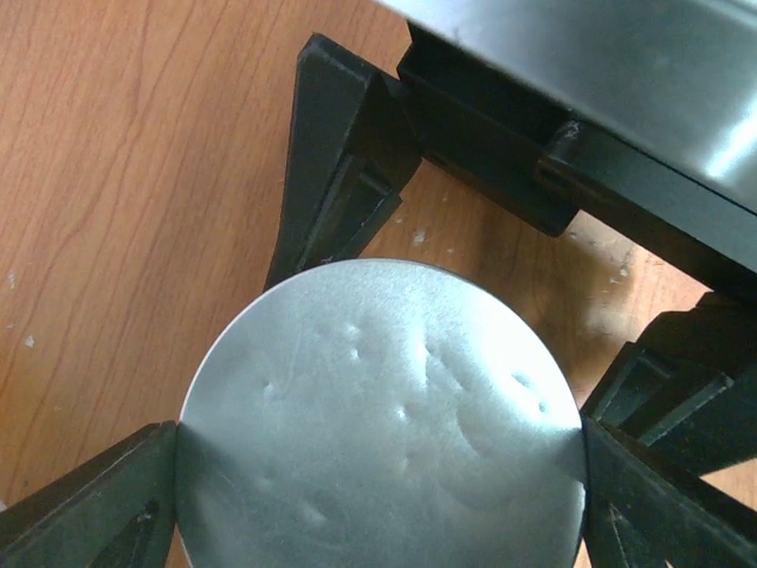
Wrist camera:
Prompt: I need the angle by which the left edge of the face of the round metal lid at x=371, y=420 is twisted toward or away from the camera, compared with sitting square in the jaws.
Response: 3° away from the camera.

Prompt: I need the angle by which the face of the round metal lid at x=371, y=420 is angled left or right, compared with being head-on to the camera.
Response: 4° left.

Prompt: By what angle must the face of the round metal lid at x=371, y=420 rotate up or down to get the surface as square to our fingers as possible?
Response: Turn it 38° down.

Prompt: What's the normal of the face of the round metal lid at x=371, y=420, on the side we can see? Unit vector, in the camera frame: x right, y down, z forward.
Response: [-0.05, -0.23, -0.97]

